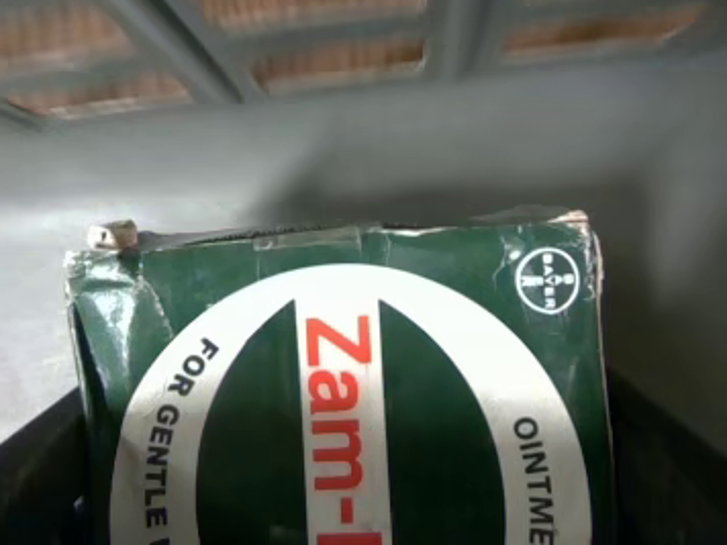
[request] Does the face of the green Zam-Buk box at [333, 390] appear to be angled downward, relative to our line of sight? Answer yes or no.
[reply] Yes.
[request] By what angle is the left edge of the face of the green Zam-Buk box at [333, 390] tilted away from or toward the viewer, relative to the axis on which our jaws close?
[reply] 4 degrees away from the viewer.
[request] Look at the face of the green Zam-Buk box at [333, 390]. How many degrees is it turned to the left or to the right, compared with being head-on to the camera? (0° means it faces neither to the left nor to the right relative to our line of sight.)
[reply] 5 degrees to the left.
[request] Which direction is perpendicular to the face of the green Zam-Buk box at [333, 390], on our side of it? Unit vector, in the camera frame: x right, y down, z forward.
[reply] [-0.04, 0.11, -0.99]
